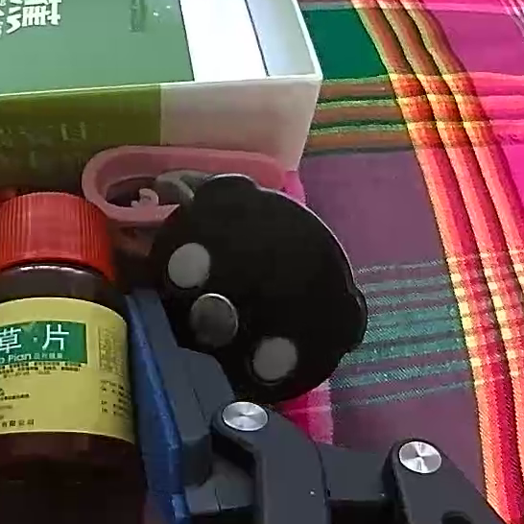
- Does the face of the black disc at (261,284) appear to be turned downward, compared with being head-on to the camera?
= Yes.
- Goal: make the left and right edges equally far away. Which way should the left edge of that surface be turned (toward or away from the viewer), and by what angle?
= Turn it toward the viewer by 6 degrees.
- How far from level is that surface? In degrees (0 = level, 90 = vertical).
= 41 degrees.
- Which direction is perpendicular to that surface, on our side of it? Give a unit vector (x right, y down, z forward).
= [-0.10, 0.16, -0.98]
